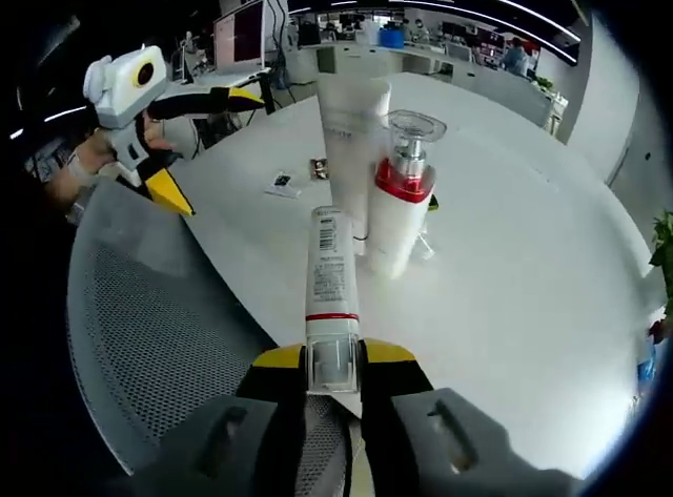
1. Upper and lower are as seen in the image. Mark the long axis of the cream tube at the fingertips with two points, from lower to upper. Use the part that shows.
(x=332, y=393) and (x=330, y=207)
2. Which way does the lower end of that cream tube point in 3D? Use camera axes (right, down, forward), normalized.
(0.02, 0.85, -0.52)
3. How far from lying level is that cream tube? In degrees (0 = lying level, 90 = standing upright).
2°
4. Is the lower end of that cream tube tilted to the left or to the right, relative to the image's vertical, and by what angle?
1° right
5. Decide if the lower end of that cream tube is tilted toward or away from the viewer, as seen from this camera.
toward
